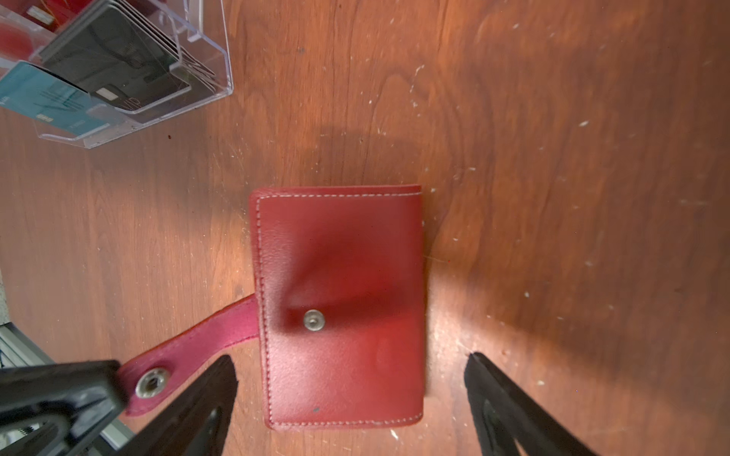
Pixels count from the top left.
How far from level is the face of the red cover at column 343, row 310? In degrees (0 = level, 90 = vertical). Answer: 27 degrees
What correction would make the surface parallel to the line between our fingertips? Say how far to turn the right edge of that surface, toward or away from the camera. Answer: turn it toward the camera by 1 degree
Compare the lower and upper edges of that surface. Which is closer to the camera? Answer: upper
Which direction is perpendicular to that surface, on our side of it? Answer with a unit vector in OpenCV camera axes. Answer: [0.09, 0.15, -0.98]
